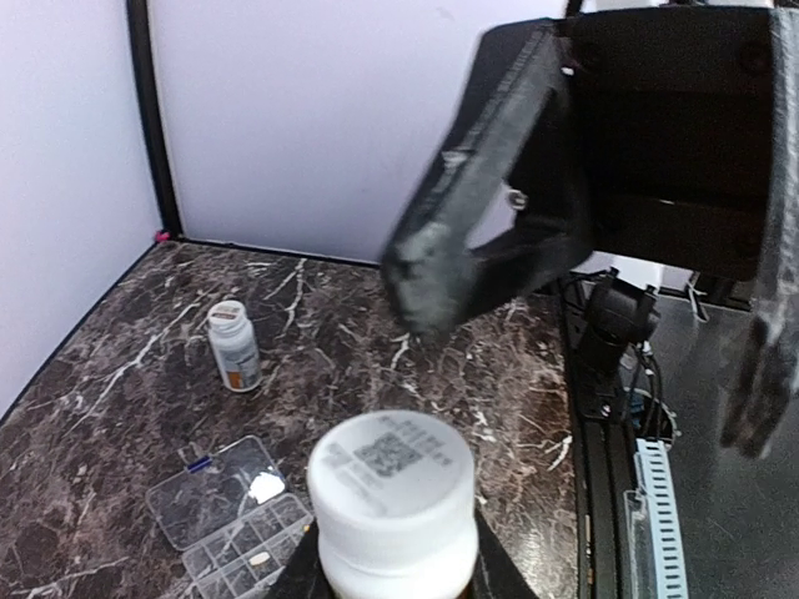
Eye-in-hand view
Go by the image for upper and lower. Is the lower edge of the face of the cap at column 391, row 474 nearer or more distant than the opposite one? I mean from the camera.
nearer
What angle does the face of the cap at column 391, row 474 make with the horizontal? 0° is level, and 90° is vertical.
16°
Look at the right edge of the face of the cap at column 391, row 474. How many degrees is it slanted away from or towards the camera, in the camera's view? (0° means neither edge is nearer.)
0°
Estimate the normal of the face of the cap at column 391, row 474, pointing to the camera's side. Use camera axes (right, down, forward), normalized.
x=0.00, y=-0.92, z=-0.40
